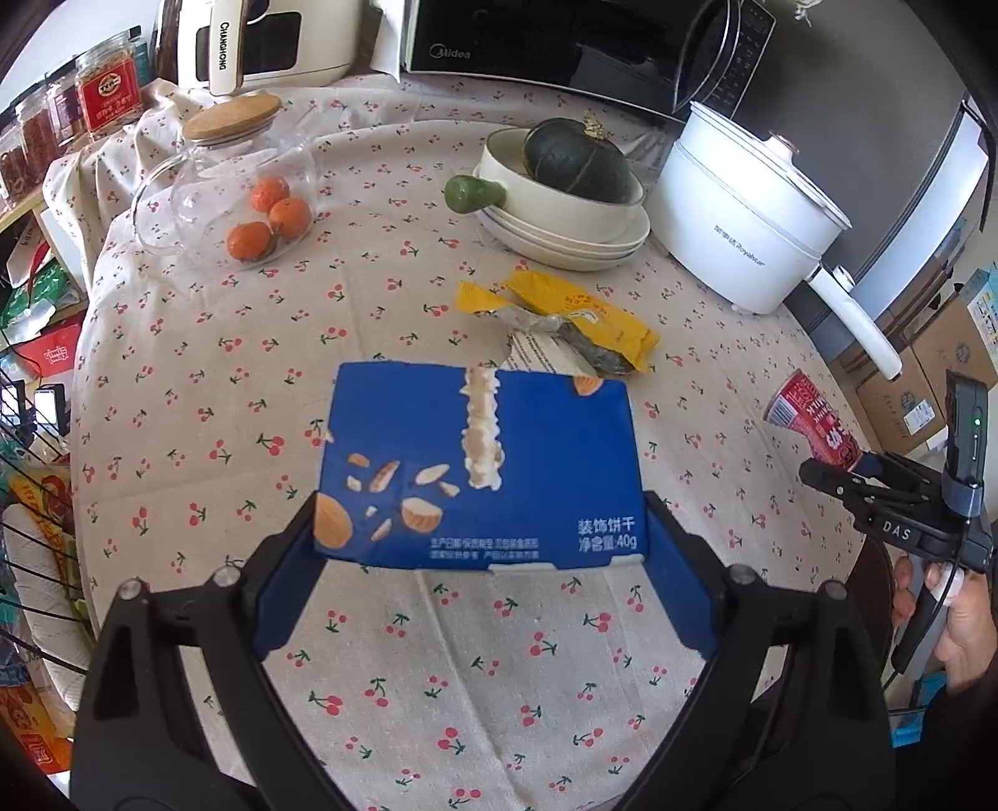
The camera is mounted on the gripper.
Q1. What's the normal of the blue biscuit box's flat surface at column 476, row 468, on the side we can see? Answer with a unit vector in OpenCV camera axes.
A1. (0.13, -0.43, -0.89)

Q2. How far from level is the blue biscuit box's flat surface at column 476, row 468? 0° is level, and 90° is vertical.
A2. 6 degrees

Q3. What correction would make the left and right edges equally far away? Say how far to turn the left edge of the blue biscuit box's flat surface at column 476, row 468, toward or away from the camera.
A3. turn it away from the camera by 4 degrees

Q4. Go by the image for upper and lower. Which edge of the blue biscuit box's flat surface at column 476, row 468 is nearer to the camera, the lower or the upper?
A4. the lower edge

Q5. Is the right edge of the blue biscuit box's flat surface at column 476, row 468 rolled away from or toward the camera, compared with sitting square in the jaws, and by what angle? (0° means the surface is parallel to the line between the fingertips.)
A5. away from the camera by 4 degrees

